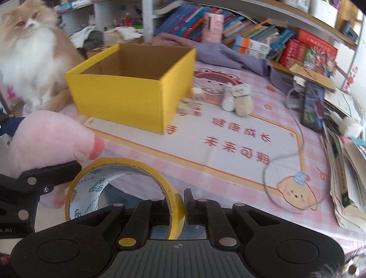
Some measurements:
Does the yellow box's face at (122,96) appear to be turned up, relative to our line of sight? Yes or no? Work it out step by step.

Normal (right, down, forward): (-0.32, 0.68, -0.66)
Result: no

